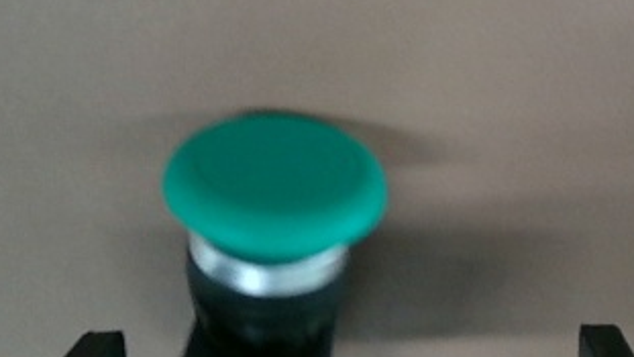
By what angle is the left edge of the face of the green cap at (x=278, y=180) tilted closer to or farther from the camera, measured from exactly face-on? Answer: 7 degrees closer
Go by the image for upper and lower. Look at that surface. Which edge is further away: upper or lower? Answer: upper
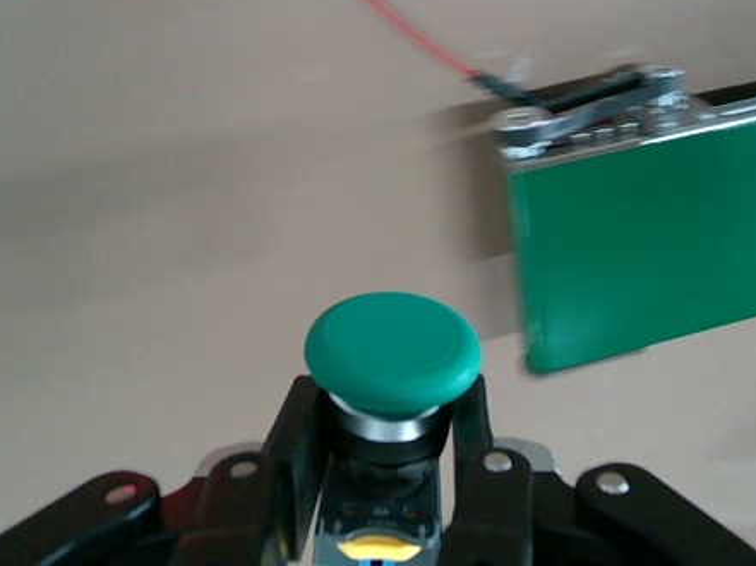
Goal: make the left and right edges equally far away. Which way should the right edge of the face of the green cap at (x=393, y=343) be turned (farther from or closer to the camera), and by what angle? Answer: turn it 3 degrees farther from the camera
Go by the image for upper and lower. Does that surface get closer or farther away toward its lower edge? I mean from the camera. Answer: closer
